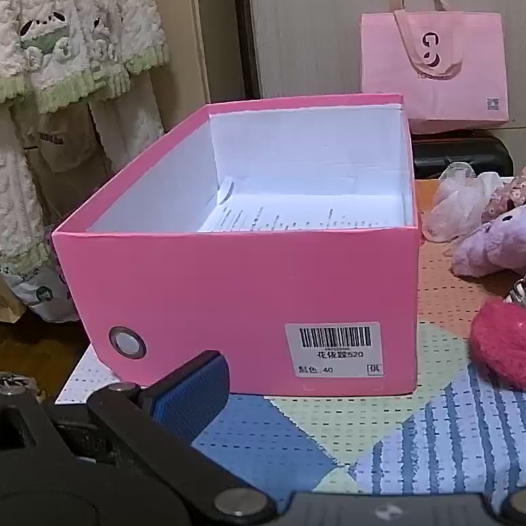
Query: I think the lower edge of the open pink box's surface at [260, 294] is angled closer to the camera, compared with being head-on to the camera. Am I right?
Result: No
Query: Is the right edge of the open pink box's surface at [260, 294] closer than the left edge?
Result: Yes
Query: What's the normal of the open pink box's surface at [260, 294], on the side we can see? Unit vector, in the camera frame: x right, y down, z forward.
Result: x=-0.22, y=0.53, z=-0.82
